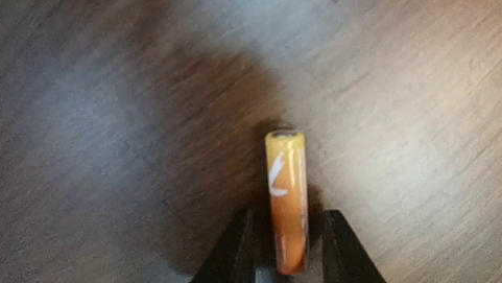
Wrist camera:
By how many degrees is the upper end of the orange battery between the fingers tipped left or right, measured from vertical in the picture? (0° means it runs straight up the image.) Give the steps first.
Ends: upper [284, 130]; lower [293, 274]
Result: Left by 4°

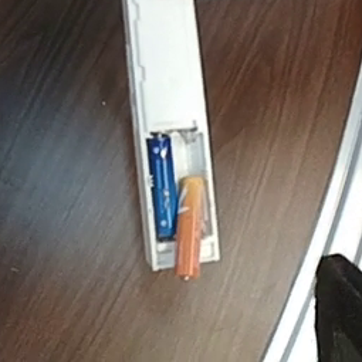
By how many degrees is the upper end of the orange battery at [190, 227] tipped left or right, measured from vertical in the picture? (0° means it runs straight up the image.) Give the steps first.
Ends: upper [194, 176]; lower [185, 279]
Result: Right by 5°

